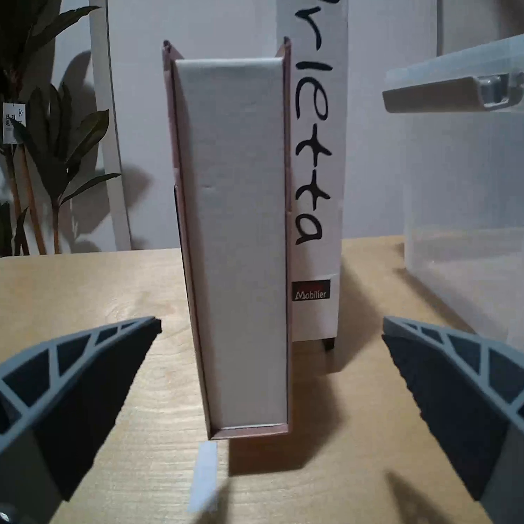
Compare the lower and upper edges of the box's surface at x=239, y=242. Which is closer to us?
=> Upper
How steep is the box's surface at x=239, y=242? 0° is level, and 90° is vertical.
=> 90 degrees
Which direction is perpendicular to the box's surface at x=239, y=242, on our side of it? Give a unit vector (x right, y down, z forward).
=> x=0.05, y=0.39, z=-0.92
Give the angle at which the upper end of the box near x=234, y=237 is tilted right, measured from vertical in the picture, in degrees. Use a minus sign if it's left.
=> -3
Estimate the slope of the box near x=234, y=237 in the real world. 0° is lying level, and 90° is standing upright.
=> 89 degrees
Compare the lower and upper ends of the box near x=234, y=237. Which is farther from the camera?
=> Lower
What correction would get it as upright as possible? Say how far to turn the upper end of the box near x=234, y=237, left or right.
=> Turn it 1 degree left
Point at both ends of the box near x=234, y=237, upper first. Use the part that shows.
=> x=224, y=40 and x=247, y=437
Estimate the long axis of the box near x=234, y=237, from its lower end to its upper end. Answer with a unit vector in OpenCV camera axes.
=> x=-0.03, y=-0.92, z=-0.39
